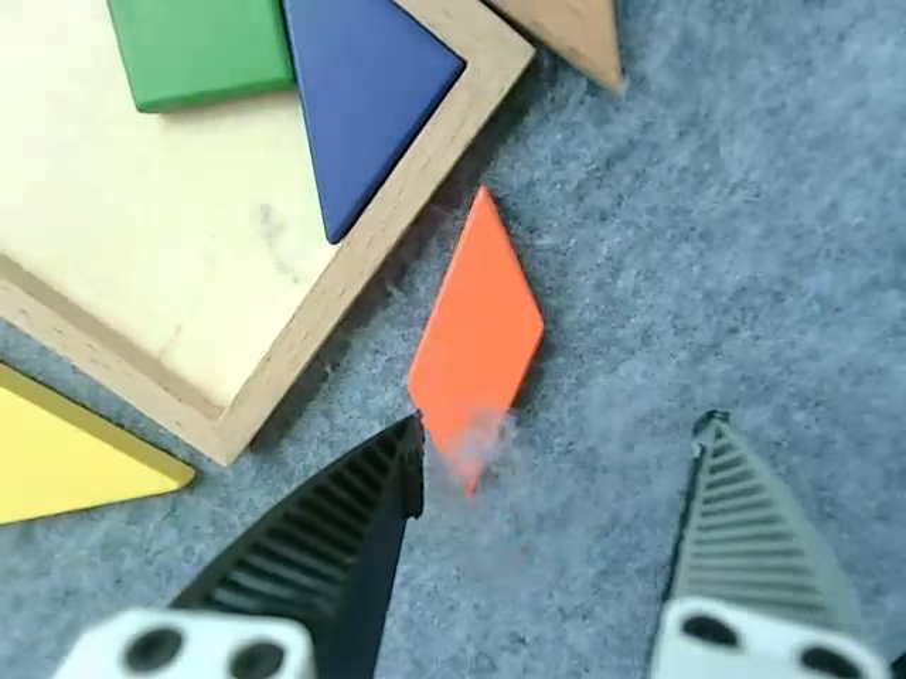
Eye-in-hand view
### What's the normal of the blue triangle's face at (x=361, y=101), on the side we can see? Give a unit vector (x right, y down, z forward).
(-0.08, 0.28, -0.96)

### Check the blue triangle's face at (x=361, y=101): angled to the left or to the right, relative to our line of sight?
to the left

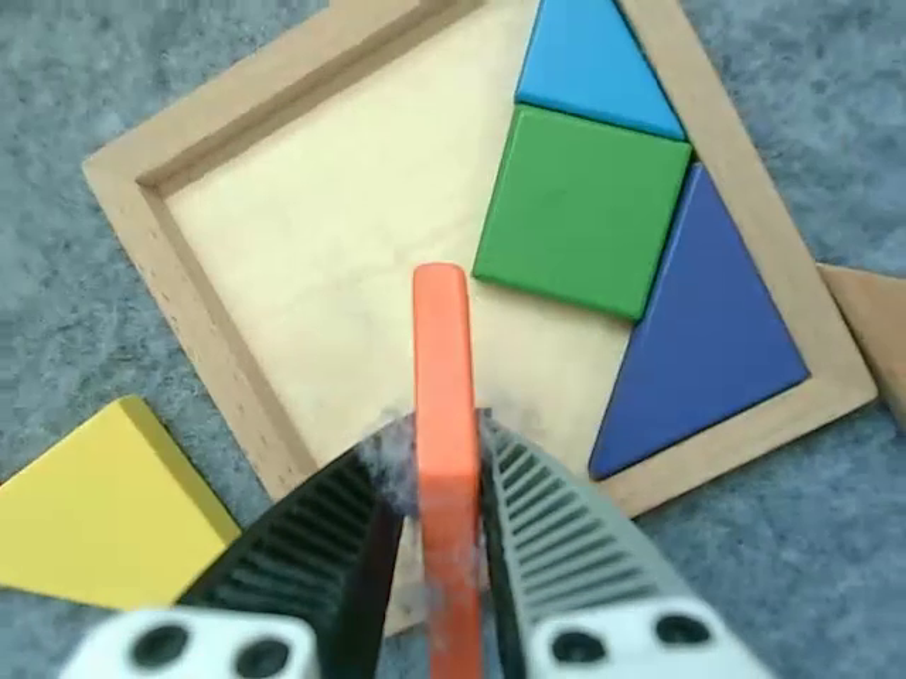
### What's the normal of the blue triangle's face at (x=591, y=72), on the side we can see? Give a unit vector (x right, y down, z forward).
(-0.06, 0.07, -1.00)

